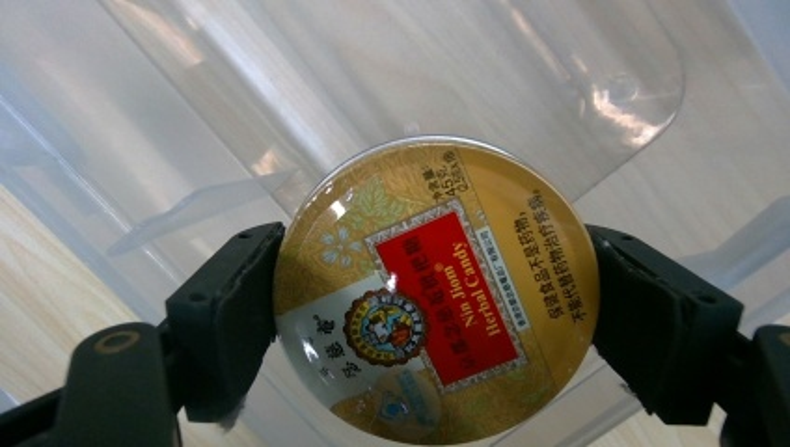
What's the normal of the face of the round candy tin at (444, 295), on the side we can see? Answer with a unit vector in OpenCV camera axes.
x=-0.02, y=0.21, z=-0.98
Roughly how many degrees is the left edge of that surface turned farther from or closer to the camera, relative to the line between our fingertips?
1° farther from the camera
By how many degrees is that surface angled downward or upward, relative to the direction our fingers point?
6° upward
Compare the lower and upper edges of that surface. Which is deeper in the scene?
The lower edge
